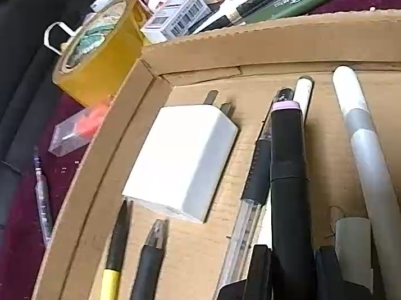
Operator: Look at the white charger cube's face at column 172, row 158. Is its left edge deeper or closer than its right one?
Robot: Deeper
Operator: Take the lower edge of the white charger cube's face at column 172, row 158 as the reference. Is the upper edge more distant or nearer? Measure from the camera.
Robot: More distant
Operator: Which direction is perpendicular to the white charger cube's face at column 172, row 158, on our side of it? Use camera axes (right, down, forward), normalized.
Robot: x=-0.55, y=-0.44, z=-0.71
